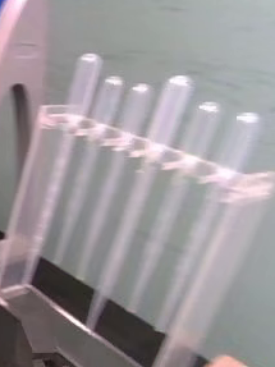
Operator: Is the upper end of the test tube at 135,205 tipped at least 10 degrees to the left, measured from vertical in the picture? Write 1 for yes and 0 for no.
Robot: 0
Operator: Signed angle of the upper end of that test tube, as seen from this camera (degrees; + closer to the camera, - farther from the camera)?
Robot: 23
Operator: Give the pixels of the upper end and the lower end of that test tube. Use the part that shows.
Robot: 182,76 and 90,329
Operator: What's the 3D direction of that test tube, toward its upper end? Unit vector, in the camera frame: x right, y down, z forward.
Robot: x=0.29, y=-0.90, z=-0.33
